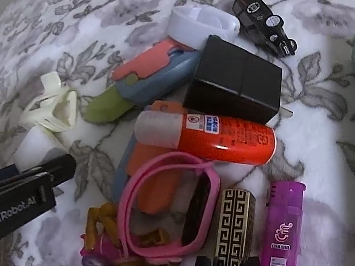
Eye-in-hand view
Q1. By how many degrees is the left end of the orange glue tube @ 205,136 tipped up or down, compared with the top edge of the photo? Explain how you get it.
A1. Ends: left 135,125; right 274,150
Result: Up by 10°

